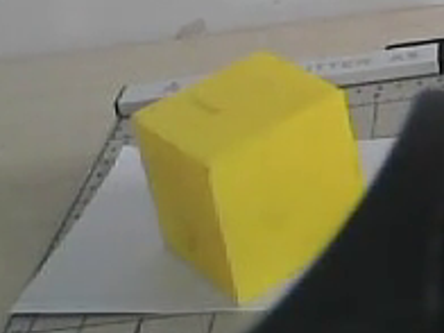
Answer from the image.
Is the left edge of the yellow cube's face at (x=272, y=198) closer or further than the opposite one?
Closer.

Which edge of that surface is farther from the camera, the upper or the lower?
Lower.

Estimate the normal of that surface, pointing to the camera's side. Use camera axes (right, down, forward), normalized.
(0.51, 0.37, -0.77)

